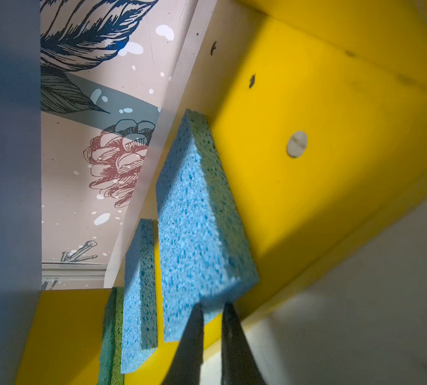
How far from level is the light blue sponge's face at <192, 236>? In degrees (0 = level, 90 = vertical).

3°.

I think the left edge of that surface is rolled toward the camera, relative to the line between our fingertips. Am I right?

No.

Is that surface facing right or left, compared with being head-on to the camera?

Left.

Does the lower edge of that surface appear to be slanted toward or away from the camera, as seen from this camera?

Toward.

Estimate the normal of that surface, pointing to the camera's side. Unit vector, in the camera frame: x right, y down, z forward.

(-0.83, -0.18, -0.53)

